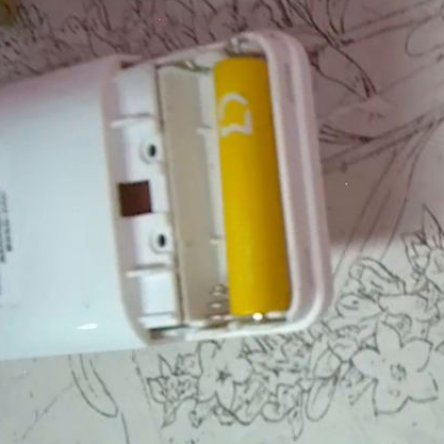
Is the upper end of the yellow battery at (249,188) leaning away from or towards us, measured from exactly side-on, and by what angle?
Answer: Away by 6°.
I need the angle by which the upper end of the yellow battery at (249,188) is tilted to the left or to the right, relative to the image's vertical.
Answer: Left by 5°.
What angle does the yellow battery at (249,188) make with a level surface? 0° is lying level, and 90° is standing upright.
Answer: 6°.
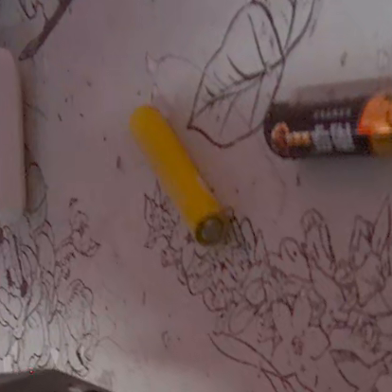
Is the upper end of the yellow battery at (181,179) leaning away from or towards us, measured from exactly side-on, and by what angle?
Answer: Away by 48°.
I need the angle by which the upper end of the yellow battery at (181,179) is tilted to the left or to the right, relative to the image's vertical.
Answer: Left by 32°.
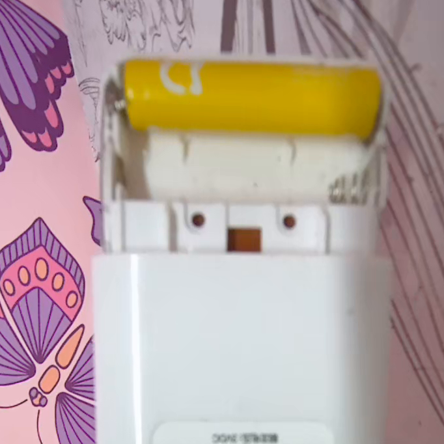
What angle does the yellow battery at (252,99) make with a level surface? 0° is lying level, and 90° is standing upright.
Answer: 61°.
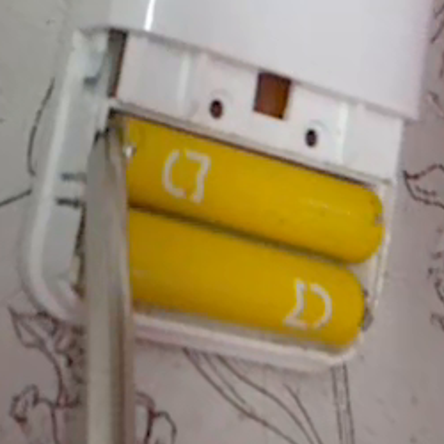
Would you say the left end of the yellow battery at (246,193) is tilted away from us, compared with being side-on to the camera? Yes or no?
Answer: No.
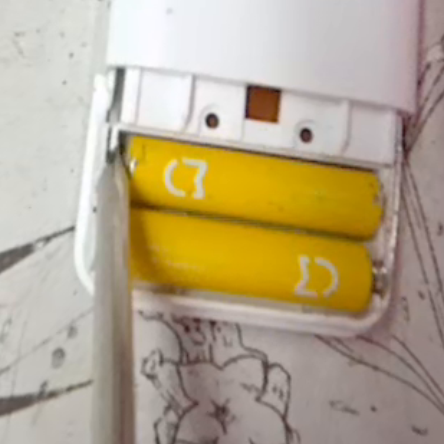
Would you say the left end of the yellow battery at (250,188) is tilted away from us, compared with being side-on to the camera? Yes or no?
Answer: No.
